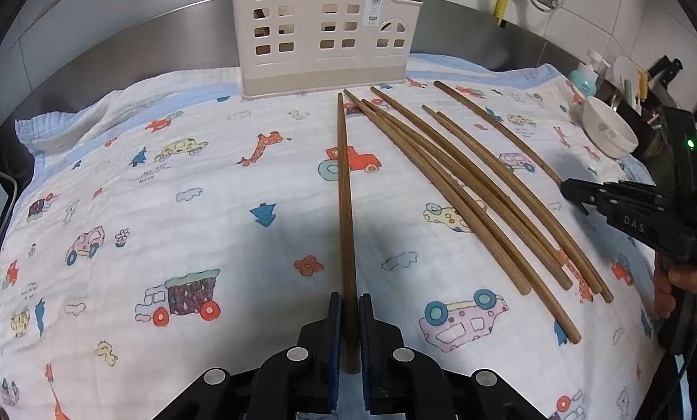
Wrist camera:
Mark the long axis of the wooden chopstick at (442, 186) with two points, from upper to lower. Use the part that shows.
(343, 90) and (528, 293)
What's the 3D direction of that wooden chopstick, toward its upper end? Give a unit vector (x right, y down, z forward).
(-0.47, -0.70, 0.54)
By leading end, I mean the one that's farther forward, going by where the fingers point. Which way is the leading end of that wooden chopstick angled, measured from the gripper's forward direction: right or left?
left
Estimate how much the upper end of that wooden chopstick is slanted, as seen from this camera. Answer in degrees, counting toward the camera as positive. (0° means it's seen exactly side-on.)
-31
